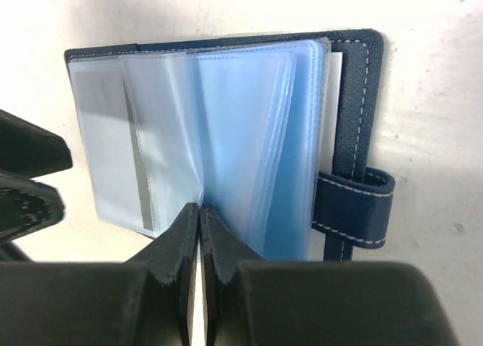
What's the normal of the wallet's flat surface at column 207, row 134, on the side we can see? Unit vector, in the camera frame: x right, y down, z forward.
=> [-0.56, 0.27, -0.78]
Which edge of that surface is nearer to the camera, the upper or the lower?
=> the upper edge
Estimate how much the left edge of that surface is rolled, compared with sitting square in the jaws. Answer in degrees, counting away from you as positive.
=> 40
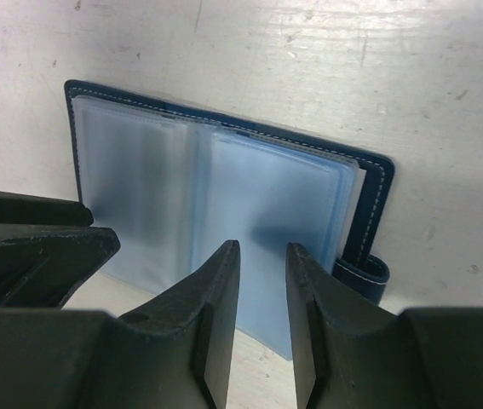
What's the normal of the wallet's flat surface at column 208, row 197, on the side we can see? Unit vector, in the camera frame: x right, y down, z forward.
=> [-0.46, 0.36, -0.81]
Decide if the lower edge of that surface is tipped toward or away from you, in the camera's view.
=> away from me
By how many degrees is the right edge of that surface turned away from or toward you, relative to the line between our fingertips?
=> toward me by 24 degrees
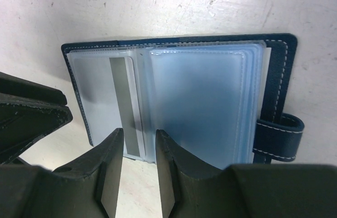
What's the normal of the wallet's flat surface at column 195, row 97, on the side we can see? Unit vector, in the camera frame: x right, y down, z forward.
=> [-0.43, 0.38, -0.82]
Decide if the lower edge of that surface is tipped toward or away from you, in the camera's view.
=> away from me
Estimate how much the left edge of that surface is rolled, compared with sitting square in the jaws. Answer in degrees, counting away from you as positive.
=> 32
